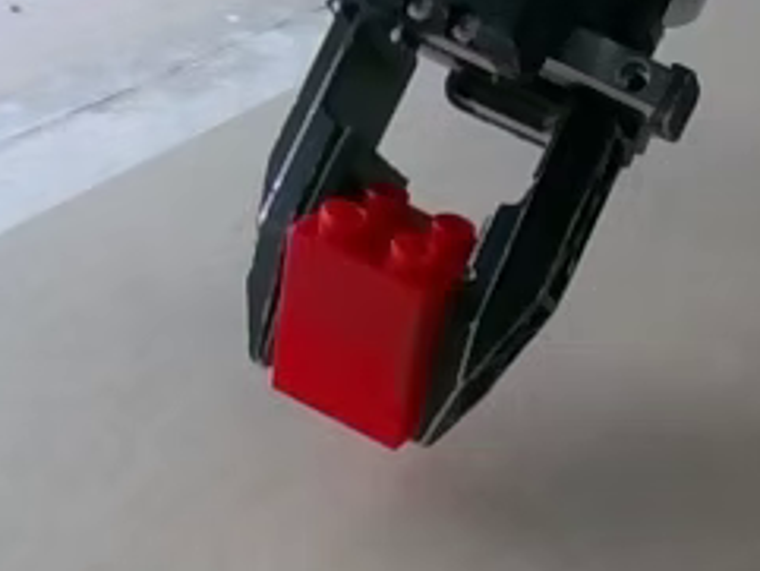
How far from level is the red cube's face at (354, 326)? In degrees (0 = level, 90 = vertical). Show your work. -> Normal (right, down, forward): x=-0.50, y=0.25, z=-0.83
Up: x=-0.02, y=-0.87, z=-0.49
Result: 78 degrees
